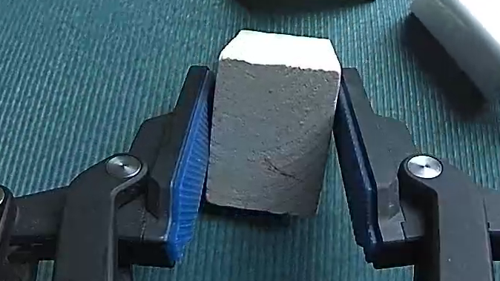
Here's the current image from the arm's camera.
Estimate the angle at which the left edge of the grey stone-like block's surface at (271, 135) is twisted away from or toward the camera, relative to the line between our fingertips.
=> away by 5°
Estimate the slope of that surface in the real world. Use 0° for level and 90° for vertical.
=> 44°
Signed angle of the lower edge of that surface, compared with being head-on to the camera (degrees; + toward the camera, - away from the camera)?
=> -25
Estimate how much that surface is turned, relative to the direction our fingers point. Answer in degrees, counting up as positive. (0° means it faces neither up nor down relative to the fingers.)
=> 12
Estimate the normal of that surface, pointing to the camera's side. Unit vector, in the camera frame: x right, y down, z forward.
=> x=-0.11, y=0.44, z=-0.89
